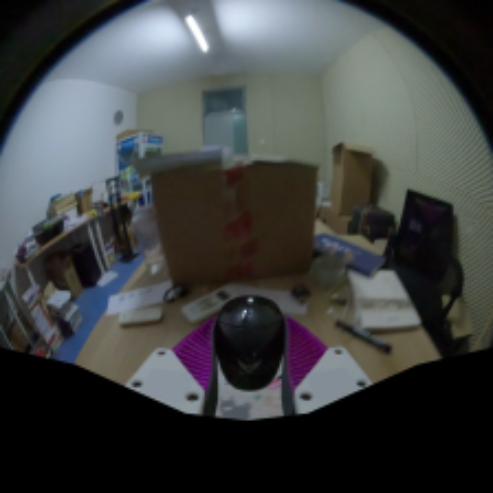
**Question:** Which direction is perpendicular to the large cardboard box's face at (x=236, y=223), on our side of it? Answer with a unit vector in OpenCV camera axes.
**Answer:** x=0.14, y=0.41, z=-0.90

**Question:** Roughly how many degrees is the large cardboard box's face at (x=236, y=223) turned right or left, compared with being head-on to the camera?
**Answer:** 5 degrees right

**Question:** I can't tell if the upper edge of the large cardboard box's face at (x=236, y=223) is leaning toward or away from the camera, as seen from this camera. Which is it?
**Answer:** toward the camera

